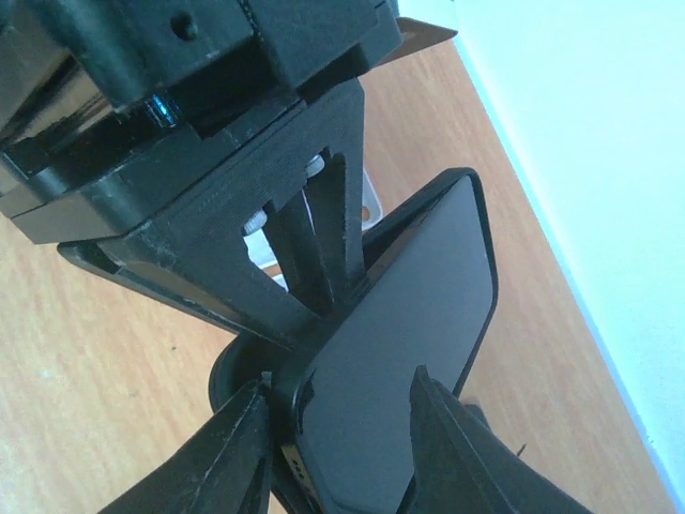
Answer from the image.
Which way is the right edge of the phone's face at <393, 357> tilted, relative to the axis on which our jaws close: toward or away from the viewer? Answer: Away.
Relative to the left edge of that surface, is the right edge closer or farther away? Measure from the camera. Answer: Farther away.
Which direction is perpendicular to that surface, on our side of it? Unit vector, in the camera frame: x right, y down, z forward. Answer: (0.80, -0.06, -0.60)
